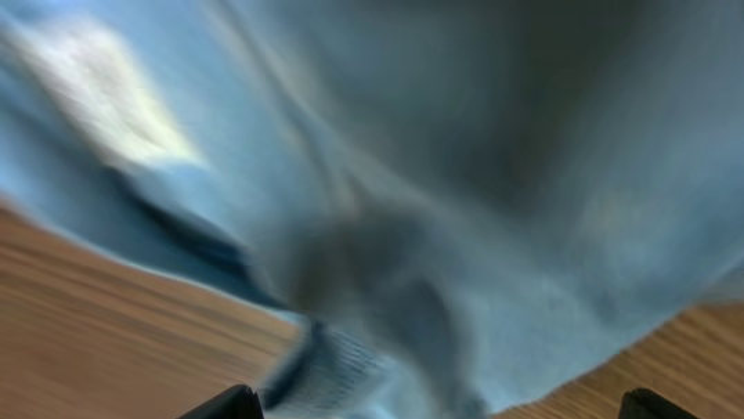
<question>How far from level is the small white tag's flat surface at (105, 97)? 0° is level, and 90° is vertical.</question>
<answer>2 degrees</answer>
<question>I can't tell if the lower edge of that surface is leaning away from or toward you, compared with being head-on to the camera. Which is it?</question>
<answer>Away</answer>
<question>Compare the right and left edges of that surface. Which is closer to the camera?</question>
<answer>Right</answer>
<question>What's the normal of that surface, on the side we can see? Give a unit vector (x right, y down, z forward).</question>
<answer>x=-0.31, y=0.46, z=-0.83</answer>
